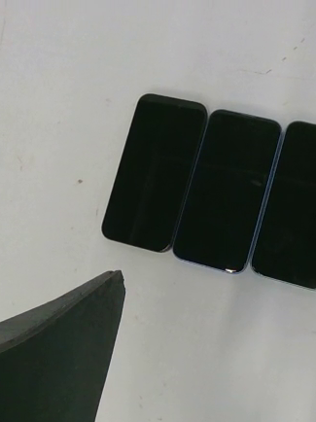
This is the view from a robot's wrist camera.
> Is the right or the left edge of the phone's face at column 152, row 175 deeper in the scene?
Left.
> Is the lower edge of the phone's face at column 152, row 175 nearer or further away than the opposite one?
Nearer.
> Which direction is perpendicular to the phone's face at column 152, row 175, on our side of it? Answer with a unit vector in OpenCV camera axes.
[-0.31, -0.18, -0.93]
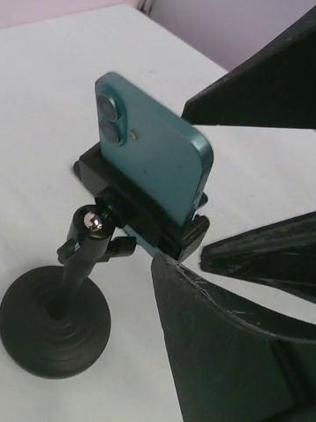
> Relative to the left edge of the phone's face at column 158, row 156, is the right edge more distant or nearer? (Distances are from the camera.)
Nearer.
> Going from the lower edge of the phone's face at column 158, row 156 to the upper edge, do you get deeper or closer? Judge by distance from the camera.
Closer.
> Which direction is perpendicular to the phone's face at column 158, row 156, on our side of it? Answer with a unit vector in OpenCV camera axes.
[-0.64, 0.49, -0.59]
